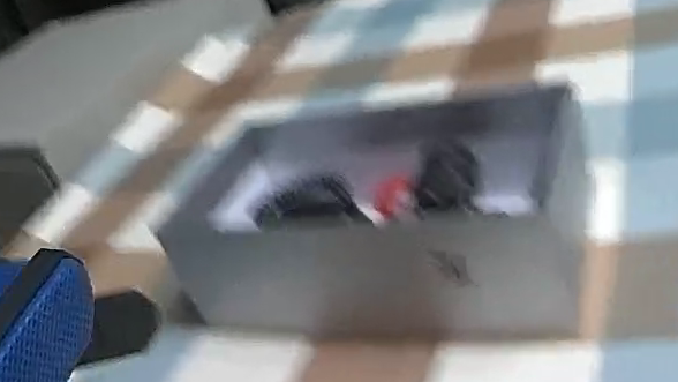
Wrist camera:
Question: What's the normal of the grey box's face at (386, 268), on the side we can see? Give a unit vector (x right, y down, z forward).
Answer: (-0.36, 0.58, -0.73)

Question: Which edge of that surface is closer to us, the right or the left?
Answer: Right

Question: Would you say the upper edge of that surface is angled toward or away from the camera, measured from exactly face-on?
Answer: Toward

